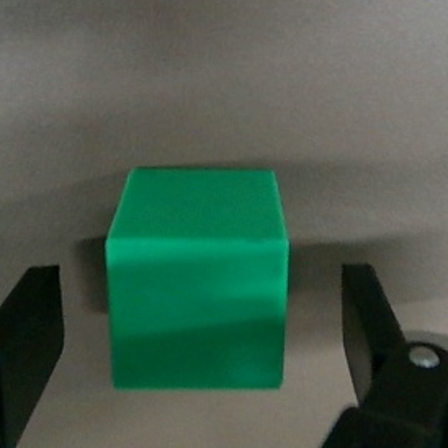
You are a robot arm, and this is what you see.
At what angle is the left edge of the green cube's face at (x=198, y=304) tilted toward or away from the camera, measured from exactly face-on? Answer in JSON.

{"direction": "away", "degrees": 3}

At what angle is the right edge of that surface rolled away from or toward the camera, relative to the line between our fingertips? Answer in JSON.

{"direction": "none", "degrees": 0}

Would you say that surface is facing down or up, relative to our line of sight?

down

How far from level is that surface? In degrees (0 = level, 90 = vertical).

1 deg

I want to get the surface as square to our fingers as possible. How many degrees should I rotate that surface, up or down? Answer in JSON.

{"turn": "up", "degrees": 6}

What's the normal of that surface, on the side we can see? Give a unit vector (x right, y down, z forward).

(-0.01, 0.46, -0.89)

